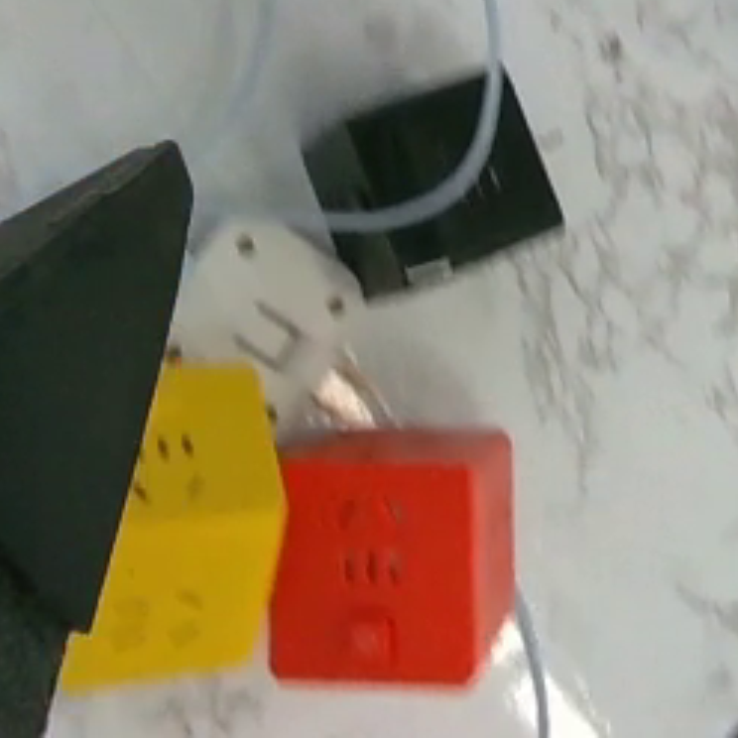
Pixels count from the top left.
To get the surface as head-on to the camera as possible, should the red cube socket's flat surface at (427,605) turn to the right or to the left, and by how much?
Turn it right by 8°.
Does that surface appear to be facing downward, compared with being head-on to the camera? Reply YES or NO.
YES
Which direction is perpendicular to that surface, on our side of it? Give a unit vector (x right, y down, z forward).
x=-0.18, y=0.10, z=-0.98
